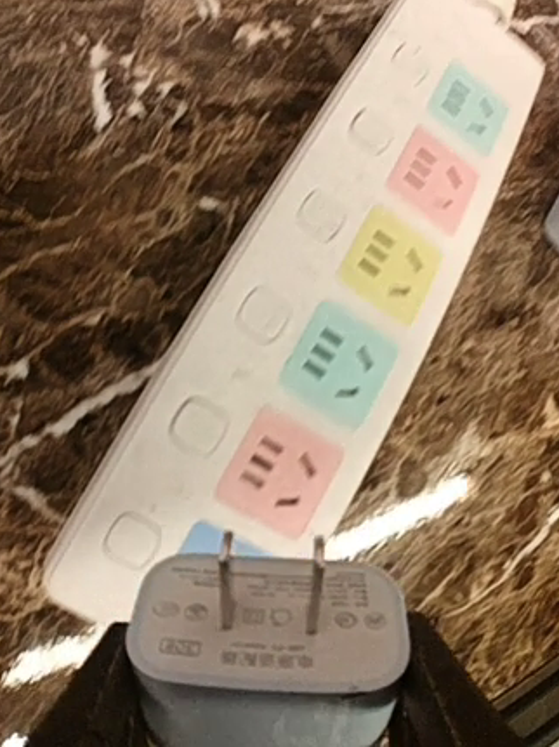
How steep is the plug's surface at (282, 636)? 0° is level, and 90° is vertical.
51 degrees
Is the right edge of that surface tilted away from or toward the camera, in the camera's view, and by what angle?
away from the camera by 3 degrees
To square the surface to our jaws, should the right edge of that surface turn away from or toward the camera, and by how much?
turn it toward the camera by 3 degrees
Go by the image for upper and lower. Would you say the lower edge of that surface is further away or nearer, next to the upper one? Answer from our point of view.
nearer
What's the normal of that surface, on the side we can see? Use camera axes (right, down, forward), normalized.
(0.04, -0.79, -0.61)
